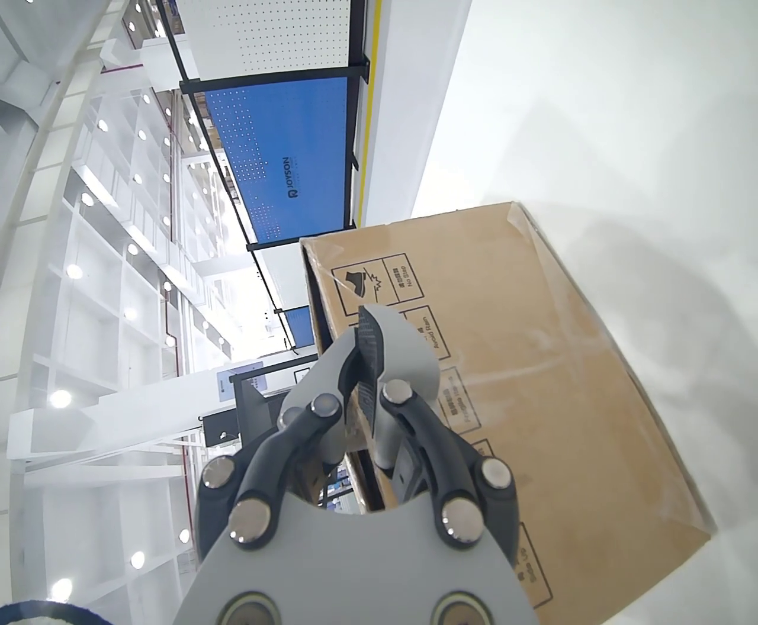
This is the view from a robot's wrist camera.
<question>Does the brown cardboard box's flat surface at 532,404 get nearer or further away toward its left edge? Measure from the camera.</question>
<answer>nearer</answer>
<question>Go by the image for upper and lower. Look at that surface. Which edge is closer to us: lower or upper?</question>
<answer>the lower edge</answer>
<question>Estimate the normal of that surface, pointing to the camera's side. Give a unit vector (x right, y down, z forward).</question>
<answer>x=0.11, y=-0.42, z=-0.90</answer>
